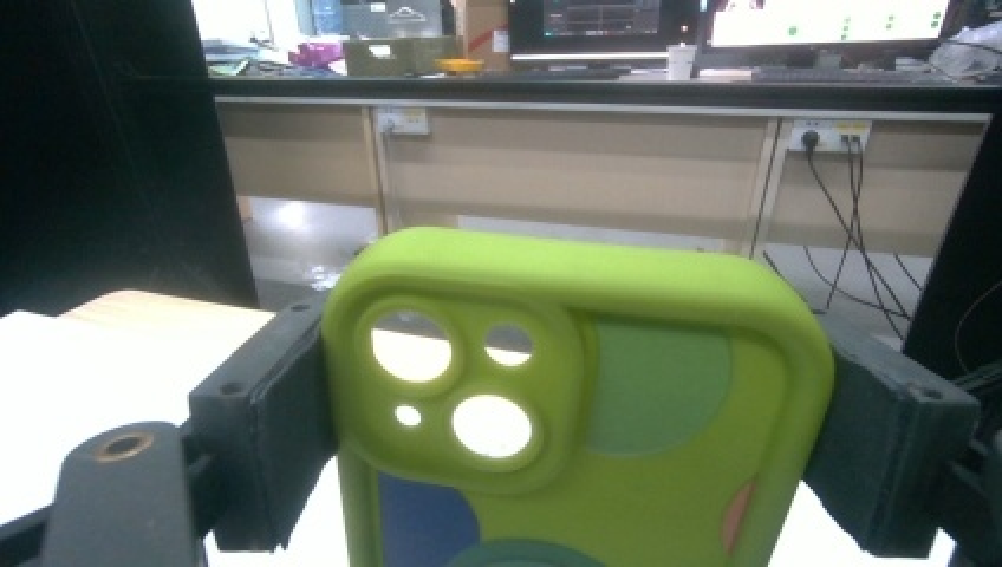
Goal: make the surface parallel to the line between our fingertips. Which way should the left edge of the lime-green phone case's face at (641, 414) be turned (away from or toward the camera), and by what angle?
turn it toward the camera by 7°
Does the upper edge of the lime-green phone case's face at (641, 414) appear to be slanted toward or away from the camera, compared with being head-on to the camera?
toward the camera
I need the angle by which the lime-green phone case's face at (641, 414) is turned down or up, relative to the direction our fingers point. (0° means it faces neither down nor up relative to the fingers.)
down by 1°
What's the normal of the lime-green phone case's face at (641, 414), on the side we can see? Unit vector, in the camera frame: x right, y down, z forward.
[-0.12, 0.30, -0.95]
